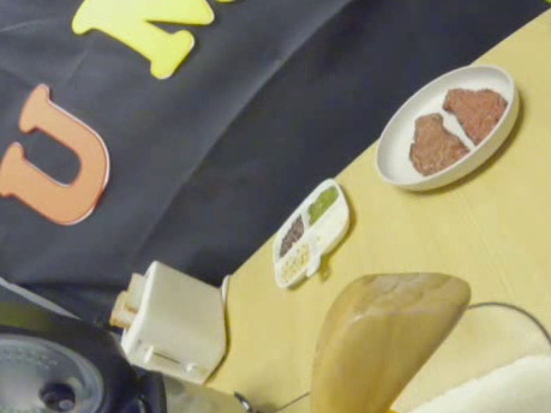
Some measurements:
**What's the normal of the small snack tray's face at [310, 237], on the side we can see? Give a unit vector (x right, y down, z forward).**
x=-0.81, y=-0.48, z=-0.33

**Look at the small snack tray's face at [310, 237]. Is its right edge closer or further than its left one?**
Closer

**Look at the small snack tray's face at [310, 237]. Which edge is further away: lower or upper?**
Upper

